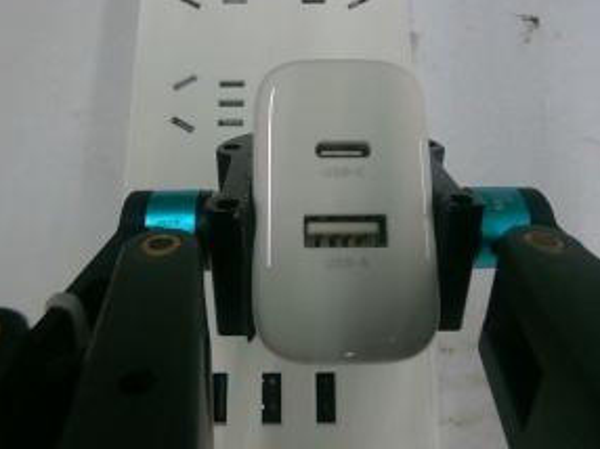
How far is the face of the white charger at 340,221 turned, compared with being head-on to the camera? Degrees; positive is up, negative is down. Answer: 11
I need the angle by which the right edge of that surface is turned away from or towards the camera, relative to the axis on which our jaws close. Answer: 2° towards
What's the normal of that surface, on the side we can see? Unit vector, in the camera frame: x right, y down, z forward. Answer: x=0.00, y=-0.18, z=-0.98
